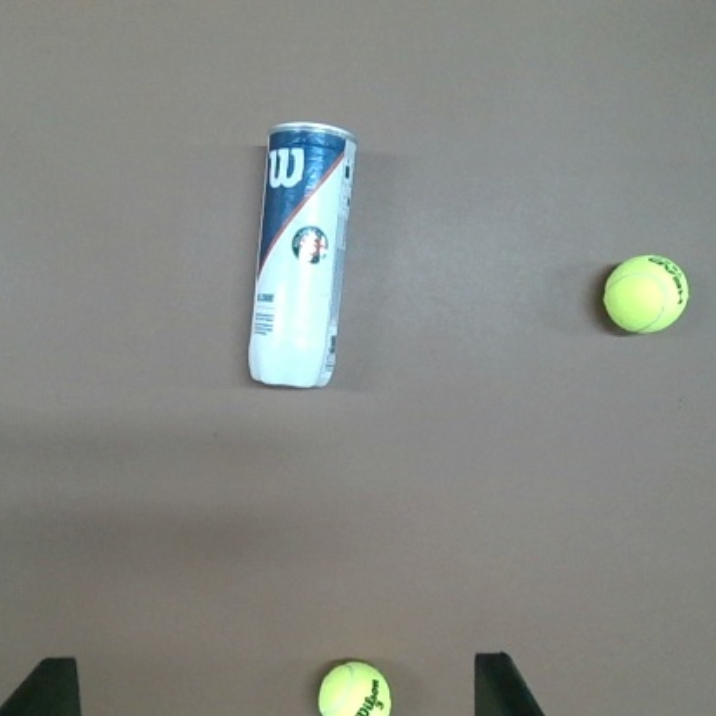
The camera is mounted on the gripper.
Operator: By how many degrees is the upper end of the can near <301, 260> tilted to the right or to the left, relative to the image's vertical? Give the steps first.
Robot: Ends: upper <315, 123>; lower <288, 386>
Result: 6° right
